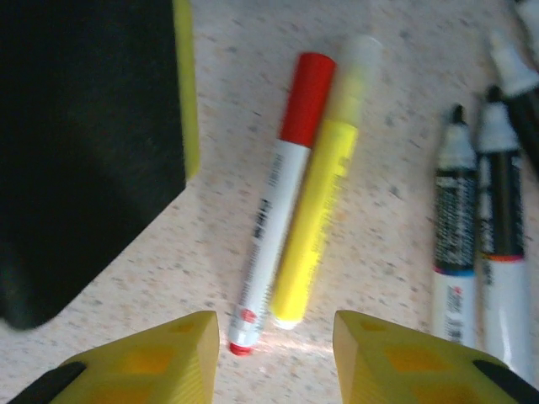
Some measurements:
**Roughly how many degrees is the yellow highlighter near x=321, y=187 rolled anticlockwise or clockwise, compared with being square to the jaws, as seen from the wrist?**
16° clockwise.

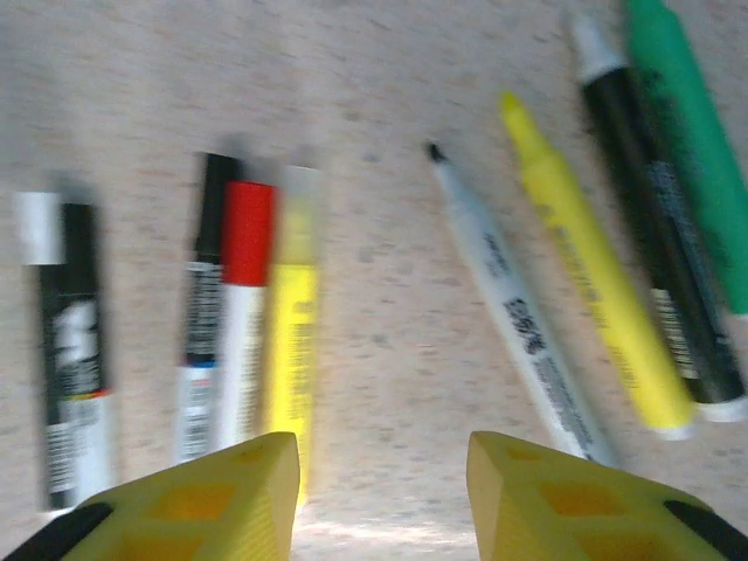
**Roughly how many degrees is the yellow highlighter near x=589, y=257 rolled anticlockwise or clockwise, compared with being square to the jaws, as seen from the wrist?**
29° anticlockwise.

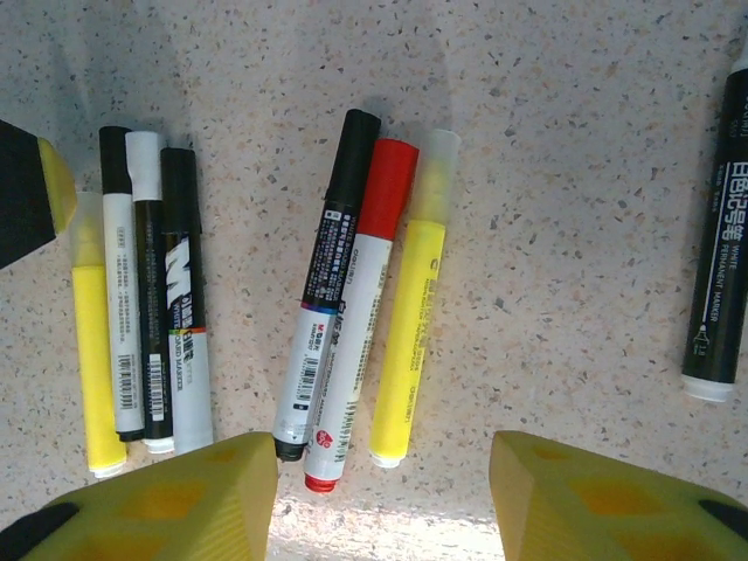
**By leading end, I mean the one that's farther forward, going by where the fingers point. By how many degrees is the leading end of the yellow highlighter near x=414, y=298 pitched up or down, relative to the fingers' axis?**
65° up.

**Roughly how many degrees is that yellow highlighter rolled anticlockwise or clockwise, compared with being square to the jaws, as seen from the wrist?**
11° clockwise.

